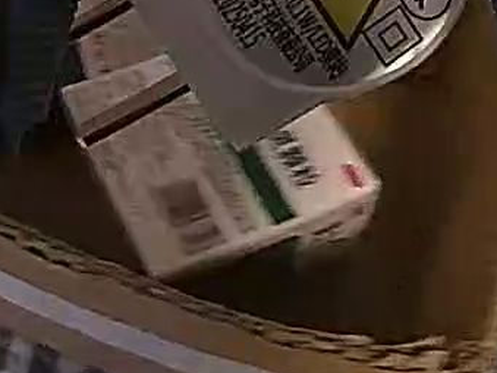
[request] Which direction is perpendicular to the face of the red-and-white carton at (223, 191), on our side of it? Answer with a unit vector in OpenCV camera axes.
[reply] x=0.05, y=-0.32, z=-0.95
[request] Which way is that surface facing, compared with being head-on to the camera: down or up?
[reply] up
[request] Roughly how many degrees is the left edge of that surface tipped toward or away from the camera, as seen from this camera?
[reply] toward by 2°
